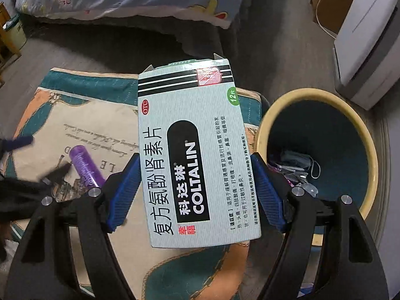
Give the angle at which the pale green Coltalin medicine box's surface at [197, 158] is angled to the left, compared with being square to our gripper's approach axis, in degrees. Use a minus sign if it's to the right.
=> 8
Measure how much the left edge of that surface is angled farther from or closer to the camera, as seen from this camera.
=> 6° farther from the camera.
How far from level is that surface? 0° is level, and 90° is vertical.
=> 11°.
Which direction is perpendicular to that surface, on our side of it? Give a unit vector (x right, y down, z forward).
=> (-0.09, -0.18, -0.98)
